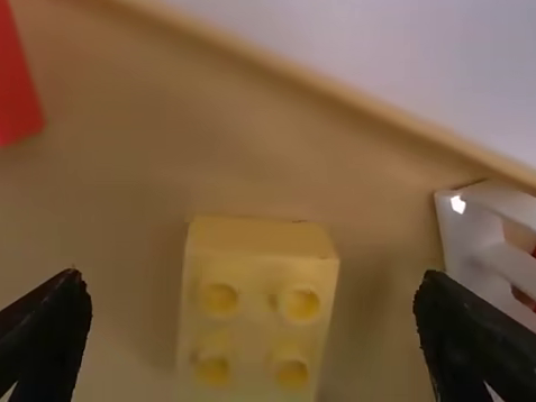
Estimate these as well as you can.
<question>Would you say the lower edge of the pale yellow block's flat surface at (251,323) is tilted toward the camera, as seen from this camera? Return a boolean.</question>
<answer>false</answer>
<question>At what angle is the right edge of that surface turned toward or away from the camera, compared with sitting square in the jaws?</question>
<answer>0 deg</answer>
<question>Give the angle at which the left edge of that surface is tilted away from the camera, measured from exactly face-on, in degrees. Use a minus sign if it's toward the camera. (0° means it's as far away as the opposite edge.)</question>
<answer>-1</answer>
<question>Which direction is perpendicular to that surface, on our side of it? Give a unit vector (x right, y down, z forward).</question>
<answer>x=0.05, y=0.31, z=-0.95</answer>
